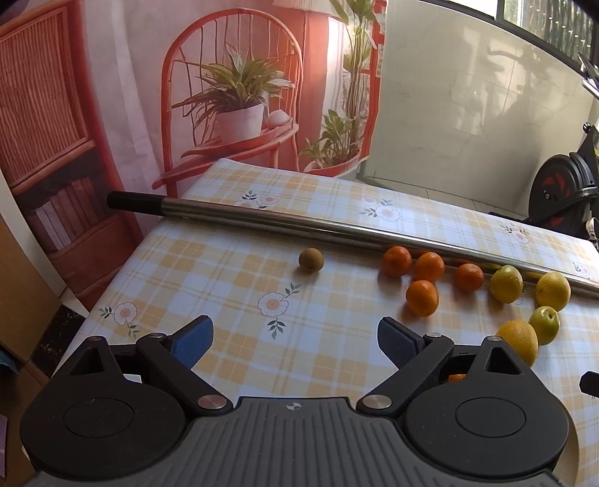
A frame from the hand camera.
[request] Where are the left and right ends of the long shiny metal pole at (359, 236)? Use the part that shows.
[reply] (160, 206) and (551, 275)
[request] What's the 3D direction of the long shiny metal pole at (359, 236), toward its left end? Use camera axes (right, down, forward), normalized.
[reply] [-0.97, -0.16, 0.15]
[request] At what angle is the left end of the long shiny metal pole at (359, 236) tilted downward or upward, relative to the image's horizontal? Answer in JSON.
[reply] {"direction": "up", "degrees": 10}
